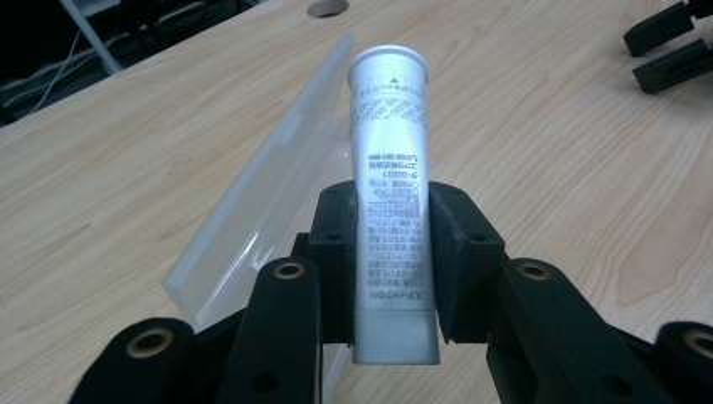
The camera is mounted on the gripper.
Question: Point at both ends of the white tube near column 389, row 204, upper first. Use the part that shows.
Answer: column 384, row 46 and column 395, row 362

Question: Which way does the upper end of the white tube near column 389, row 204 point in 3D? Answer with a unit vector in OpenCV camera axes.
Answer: [0.00, -0.93, 0.37]

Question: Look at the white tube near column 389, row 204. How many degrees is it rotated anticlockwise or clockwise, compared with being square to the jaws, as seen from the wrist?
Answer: 0°.

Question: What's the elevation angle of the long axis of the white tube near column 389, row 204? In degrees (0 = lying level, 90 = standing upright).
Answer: 16°.

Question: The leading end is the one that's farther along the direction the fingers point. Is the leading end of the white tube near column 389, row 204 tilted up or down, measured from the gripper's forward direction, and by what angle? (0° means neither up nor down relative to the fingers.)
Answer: Up by 51°.

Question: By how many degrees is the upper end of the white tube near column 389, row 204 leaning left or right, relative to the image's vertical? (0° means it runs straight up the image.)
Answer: Left by 2°.

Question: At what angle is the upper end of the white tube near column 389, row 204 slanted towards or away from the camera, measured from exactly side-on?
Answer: Away by 26°.

